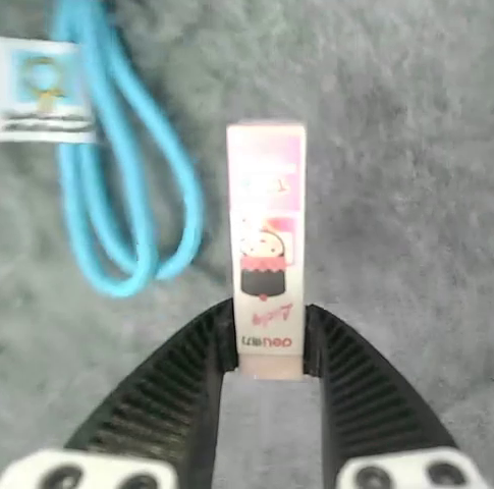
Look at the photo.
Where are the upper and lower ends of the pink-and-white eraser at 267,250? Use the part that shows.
265,120 and 270,380
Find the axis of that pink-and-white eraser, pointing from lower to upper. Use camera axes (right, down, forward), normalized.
[-0.03, -0.93, -0.37]
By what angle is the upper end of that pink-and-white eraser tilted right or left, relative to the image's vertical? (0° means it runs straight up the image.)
Left by 1°
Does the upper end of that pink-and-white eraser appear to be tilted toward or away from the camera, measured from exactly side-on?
Toward
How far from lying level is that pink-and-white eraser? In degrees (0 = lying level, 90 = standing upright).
7°
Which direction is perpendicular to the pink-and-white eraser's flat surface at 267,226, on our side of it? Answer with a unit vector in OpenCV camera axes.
[-0.14, 0.38, -0.91]
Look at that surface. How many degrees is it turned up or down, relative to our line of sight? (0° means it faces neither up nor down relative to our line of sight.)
Down by 20°
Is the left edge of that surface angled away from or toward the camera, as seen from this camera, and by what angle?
Away by 6°
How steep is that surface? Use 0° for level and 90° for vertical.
8°
